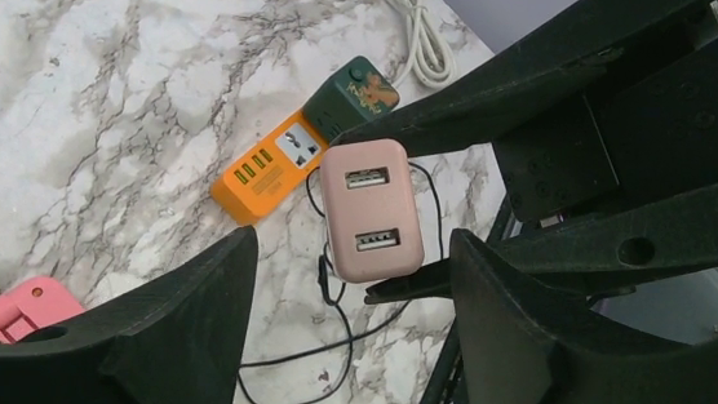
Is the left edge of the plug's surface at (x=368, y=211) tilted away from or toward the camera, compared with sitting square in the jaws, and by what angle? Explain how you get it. Normal (right, down, forward): [0.10, -0.12, -0.99]
Line between the fingertips: [1.00, 0.00, -0.03]
Result: 7° toward the camera.
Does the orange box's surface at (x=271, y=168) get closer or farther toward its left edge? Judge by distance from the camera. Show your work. Normal (right, down, forward): [0.52, -0.33, -0.79]
Result: Closer.
